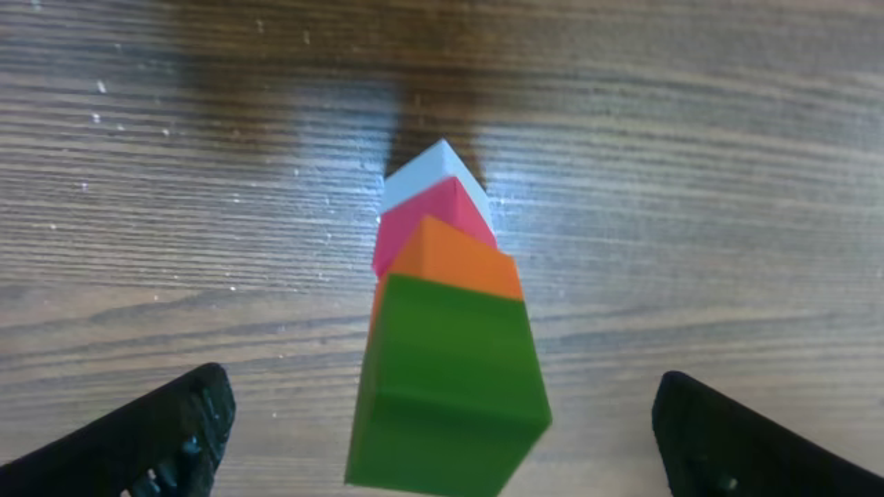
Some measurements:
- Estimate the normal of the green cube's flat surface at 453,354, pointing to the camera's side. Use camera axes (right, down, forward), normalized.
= (0.27, -0.77, -0.58)
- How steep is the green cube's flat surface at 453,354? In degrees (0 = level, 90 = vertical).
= 87°
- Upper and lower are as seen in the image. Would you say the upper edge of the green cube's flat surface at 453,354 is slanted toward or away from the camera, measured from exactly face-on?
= Away
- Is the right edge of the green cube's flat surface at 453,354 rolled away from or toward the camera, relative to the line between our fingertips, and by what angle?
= 19° away
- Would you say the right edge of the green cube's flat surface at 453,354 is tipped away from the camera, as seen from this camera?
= Yes
